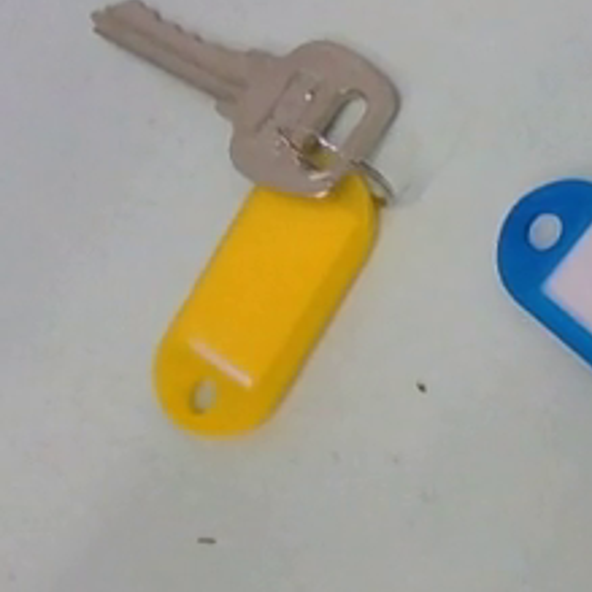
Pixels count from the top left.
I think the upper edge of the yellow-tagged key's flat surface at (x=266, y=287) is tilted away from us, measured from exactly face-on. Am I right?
Yes.
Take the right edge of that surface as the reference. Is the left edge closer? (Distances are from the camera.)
No.
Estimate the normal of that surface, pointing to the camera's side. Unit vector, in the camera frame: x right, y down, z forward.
[-0.53, -0.27, -0.81]
